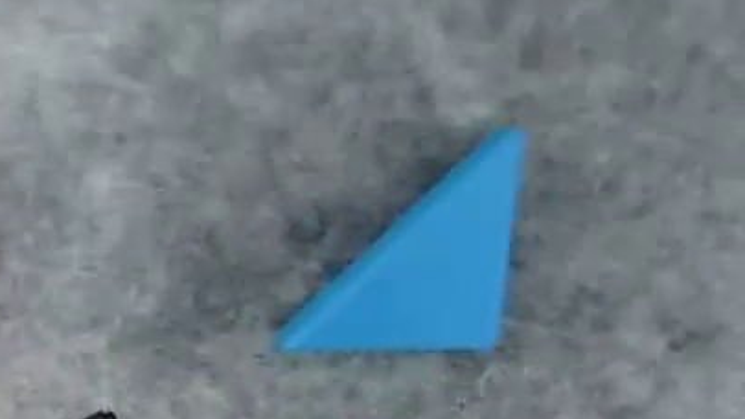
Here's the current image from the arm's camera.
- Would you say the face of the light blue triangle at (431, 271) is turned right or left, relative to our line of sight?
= right
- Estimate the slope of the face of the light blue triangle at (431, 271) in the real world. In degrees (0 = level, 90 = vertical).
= 1°
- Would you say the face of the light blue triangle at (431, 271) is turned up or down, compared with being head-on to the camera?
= down
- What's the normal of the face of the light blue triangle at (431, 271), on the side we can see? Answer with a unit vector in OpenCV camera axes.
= [0.26, 0.21, -0.94]
